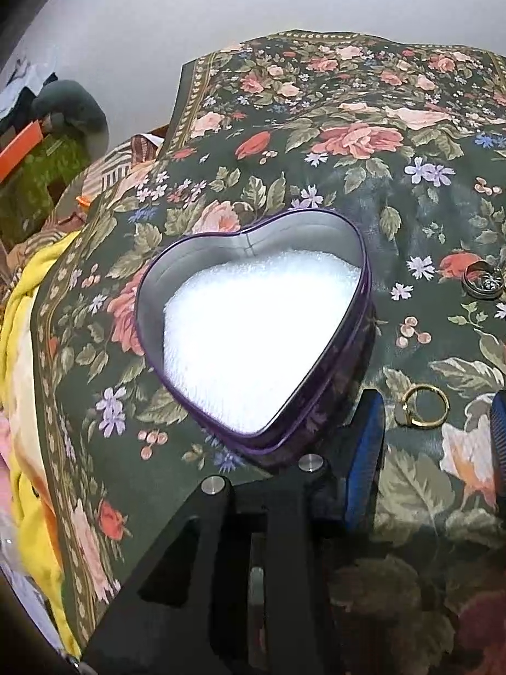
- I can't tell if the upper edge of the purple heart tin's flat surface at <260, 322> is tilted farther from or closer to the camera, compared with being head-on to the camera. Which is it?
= Farther
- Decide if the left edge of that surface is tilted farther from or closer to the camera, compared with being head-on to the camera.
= Farther
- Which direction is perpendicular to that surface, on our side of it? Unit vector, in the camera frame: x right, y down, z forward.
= [-0.30, -0.60, -0.74]
